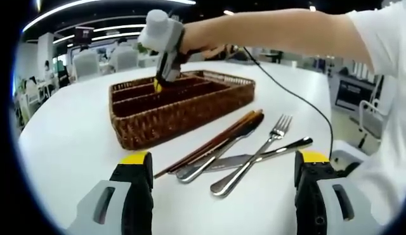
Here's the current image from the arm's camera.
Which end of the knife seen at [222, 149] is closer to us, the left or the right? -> left
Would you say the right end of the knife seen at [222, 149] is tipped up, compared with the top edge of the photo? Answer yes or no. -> yes
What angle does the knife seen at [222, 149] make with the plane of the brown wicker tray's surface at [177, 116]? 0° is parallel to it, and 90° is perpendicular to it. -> 5 degrees
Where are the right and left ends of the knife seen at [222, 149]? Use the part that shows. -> [264, 115] and [178, 180]
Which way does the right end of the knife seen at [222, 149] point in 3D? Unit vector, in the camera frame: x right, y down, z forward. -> (0.73, -0.34, 0.59)
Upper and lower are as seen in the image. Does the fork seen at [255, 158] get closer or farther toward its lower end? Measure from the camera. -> closer
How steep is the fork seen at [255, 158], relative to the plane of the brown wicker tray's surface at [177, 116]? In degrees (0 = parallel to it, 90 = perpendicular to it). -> 2 degrees
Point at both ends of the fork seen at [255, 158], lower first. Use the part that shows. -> [214, 194] and [290, 115]
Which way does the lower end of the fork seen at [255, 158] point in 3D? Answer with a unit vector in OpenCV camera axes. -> (-0.76, 0.32, -0.56)
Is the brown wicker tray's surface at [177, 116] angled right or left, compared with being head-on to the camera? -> right
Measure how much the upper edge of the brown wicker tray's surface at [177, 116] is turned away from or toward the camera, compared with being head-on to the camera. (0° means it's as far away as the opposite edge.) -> 20 degrees toward
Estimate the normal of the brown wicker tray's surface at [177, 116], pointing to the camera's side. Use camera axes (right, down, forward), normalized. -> (0.62, 0.30, -0.73)
